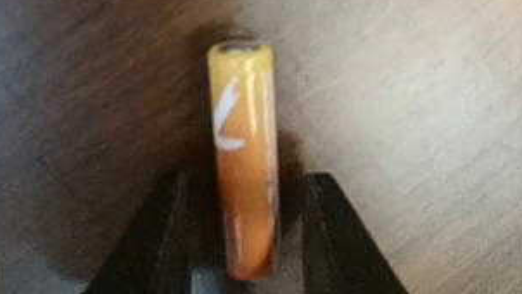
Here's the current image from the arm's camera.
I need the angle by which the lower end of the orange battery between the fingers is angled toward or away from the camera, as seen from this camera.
away by 26°
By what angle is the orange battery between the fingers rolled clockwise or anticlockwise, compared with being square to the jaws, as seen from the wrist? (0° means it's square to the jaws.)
anticlockwise by 4°
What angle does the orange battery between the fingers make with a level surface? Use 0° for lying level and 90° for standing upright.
0°
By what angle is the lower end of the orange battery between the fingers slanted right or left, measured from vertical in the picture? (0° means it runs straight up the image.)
right by 4°
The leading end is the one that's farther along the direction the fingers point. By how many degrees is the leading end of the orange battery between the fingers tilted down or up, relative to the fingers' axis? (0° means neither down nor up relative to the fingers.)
up by 64°
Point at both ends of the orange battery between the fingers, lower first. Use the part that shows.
(x=253, y=279) and (x=238, y=41)
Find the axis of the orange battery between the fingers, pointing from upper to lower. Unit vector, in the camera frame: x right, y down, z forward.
(0.05, 0.92, 0.39)
